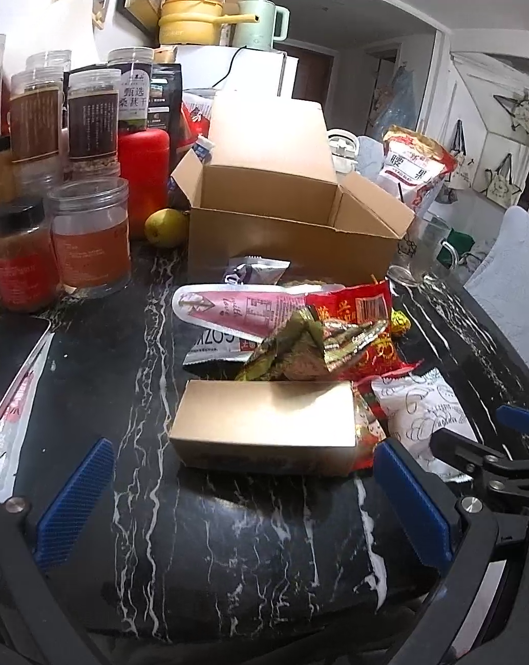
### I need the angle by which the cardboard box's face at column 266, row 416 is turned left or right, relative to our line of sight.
6° left

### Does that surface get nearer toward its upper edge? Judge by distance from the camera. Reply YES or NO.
NO

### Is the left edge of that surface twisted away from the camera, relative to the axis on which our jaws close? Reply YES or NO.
YES

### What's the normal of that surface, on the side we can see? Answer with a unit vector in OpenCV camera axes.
(-0.10, -0.73, -0.67)

